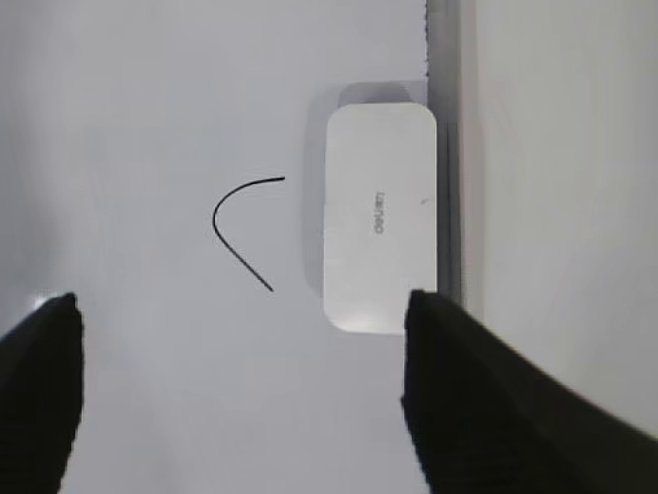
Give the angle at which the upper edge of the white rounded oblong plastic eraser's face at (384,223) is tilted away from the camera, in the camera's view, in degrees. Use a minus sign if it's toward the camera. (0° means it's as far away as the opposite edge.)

4

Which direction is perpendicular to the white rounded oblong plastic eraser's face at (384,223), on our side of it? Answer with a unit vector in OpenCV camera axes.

x=-0.14, y=-0.03, z=-0.99

